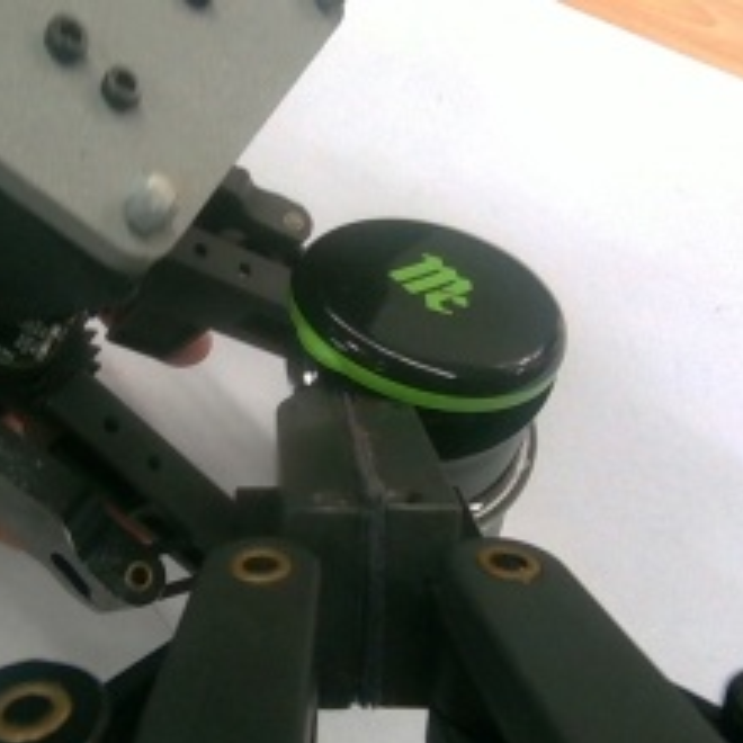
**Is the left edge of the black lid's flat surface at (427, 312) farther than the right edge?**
No.

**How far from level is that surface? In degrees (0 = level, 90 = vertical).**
8 degrees.

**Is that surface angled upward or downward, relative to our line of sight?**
Up.

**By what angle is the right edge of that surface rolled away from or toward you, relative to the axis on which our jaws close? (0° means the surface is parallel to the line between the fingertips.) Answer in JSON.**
{"direction": "toward", "degrees": 2}

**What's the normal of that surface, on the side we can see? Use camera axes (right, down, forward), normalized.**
x=0.07, y=-0.65, z=-0.75

